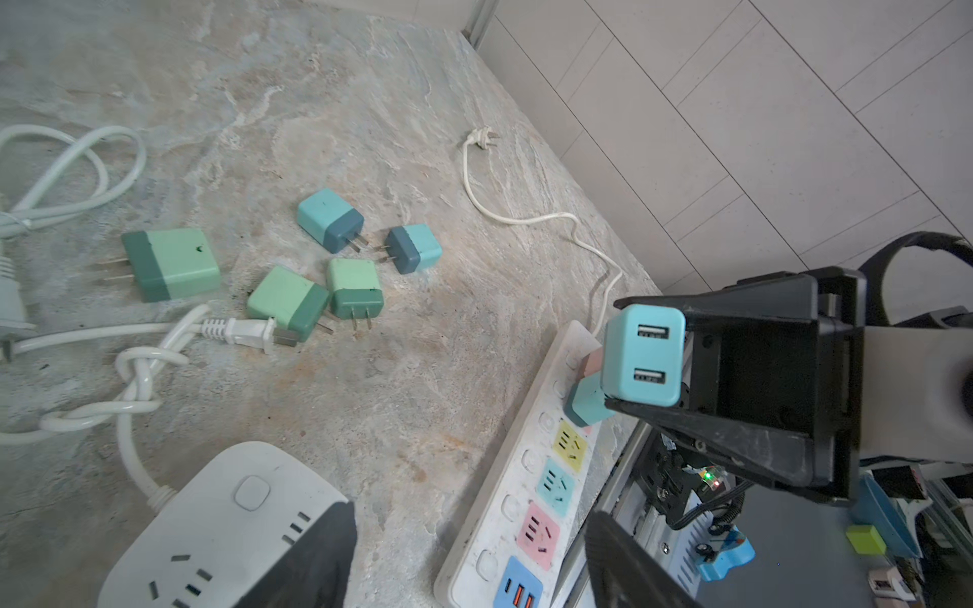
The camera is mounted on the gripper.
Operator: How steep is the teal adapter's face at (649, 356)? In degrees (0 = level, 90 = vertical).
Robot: 46°
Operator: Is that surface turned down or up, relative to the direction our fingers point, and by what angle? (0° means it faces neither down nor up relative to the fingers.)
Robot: 35° up
